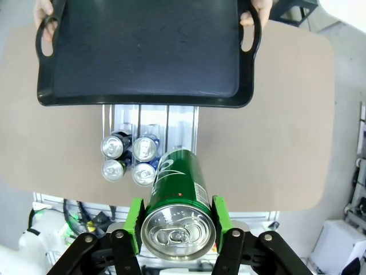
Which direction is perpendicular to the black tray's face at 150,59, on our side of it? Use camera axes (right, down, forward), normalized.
(0.00, 0.14, -0.99)
